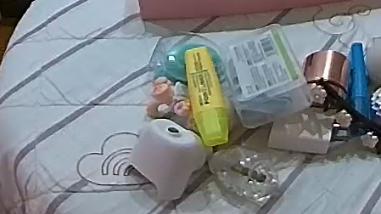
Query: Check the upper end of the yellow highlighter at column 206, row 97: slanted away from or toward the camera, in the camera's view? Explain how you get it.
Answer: Ends: upper column 195, row 47; lower column 217, row 146
Axis, lower to upper (right, down, forward): x=-0.14, y=-0.80, z=0.59
Result: away from the camera
